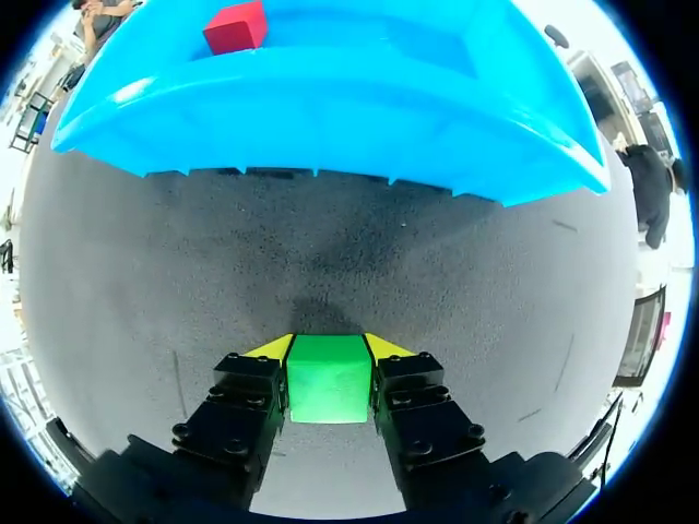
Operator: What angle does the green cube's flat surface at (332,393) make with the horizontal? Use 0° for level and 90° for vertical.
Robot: 0 degrees.
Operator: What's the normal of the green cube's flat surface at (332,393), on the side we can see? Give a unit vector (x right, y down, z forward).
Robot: x=0.10, y=0.03, z=-0.99
